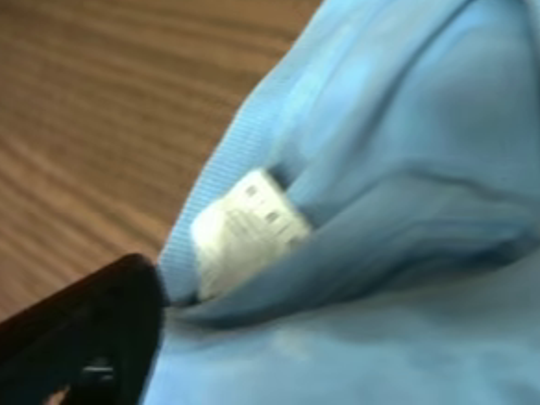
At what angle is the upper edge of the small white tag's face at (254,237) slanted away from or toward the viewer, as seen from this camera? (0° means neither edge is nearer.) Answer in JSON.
{"direction": "toward", "degrees": 8}

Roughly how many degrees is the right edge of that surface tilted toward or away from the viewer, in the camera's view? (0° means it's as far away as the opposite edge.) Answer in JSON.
{"direction": "toward", "degrees": 15}

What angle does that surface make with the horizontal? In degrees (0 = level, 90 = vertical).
12 degrees

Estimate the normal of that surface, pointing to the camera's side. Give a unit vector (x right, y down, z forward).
[-0.23, 0.09, -0.97]

